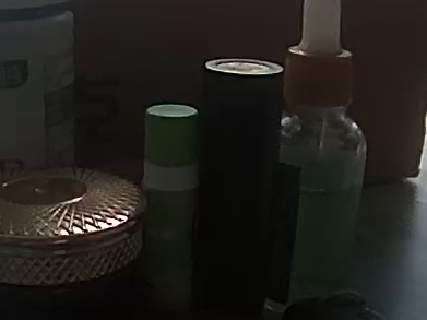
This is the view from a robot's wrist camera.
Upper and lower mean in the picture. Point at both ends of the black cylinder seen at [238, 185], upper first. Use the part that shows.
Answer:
[245, 58] and [228, 312]
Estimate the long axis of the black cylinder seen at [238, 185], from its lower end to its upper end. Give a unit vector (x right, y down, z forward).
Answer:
x=0.06, y=-0.98, z=-0.20
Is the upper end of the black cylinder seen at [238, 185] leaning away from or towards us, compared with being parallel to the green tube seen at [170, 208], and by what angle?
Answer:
5° towards us
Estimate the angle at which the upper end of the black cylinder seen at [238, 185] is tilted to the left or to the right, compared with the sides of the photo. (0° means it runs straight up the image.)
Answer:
4° to the right
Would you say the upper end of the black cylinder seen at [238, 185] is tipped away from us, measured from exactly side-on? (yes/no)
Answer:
No
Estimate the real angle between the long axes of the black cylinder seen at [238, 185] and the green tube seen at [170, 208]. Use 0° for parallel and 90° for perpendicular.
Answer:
6°
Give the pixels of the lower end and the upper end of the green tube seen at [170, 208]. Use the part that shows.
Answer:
[168, 312] and [171, 104]
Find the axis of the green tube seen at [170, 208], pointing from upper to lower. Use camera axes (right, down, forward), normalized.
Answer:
x=-0.02, y=0.99, z=0.11
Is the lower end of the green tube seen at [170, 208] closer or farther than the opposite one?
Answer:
Farther
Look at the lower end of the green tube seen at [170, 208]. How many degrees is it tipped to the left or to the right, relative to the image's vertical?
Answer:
1° to the left
